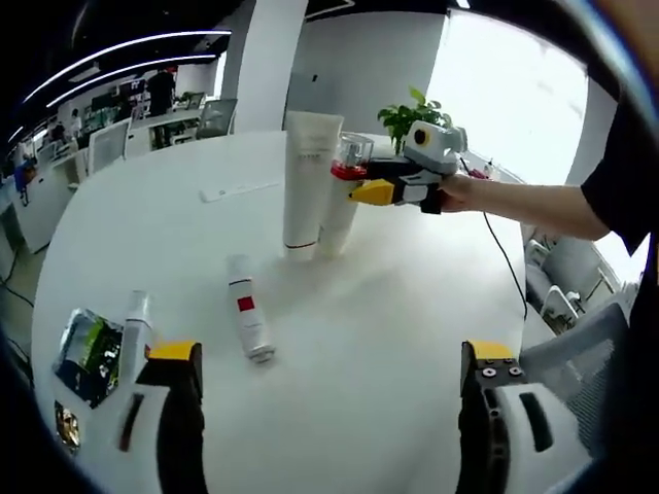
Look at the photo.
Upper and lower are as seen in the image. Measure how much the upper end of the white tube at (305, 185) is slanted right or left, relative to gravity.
1° left
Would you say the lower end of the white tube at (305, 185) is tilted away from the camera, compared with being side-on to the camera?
Yes
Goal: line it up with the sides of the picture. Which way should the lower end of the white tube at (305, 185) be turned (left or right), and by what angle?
Turn it 7° right
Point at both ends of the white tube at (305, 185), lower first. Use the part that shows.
(298, 260) and (316, 112)
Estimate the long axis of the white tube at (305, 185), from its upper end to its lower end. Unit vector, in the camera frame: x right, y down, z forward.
(-0.16, 0.78, 0.60)
